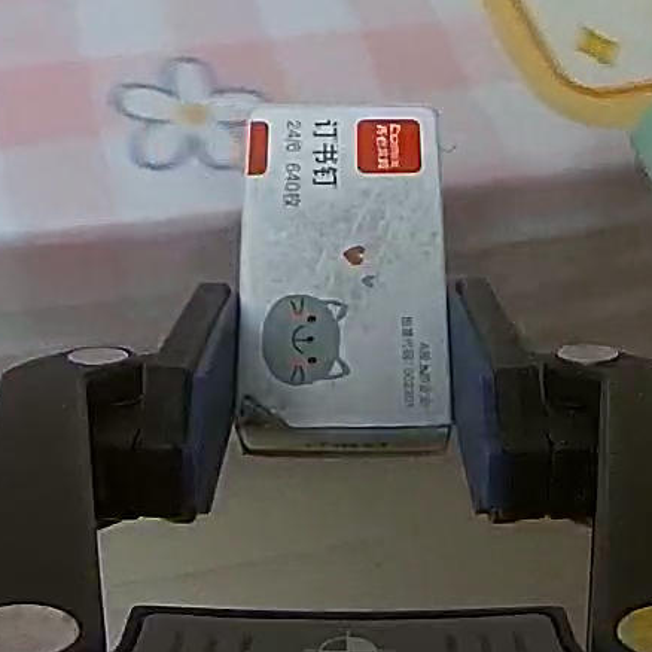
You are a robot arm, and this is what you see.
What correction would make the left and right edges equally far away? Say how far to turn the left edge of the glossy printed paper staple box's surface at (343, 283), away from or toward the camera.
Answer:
Turn it toward the camera by 1°
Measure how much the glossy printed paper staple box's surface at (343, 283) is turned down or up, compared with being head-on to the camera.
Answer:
Up by 20°
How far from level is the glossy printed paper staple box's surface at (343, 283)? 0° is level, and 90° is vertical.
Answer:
17°
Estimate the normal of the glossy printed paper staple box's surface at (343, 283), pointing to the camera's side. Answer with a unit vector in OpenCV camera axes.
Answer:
x=-0.02, y=-0.31, z=-0.95
